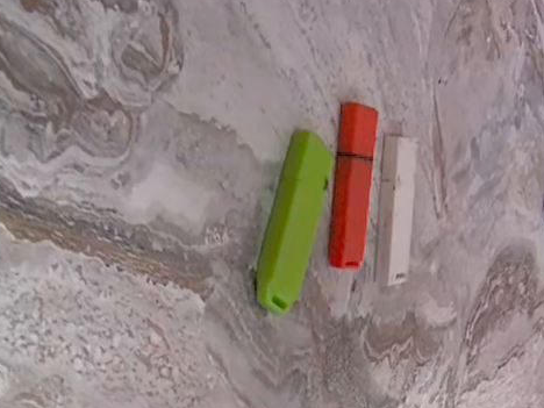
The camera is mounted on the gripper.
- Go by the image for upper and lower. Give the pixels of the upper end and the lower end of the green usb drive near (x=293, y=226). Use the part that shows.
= (x=317, y=135) and (x=272, y=310)
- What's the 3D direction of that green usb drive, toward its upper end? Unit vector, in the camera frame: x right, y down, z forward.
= [0.29, -0.91, 0.31]
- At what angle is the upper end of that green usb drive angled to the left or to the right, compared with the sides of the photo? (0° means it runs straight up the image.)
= 14° to the right.
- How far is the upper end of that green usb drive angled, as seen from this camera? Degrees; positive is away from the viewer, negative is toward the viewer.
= 17
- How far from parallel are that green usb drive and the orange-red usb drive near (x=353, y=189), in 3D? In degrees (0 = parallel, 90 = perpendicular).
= 20°.
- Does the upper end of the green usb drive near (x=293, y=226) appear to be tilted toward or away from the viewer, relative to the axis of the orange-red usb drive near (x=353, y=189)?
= Away from the viewer.
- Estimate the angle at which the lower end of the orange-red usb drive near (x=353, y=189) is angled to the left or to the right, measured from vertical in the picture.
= 6° to the left.
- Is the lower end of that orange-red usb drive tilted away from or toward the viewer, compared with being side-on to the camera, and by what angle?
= 3° toward the viewer.
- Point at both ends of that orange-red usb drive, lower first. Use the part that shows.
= (x=344, y=268) and (x=362, y=103)
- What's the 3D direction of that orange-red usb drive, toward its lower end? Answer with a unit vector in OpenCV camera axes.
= [-0.11, 0.99, -0.03]
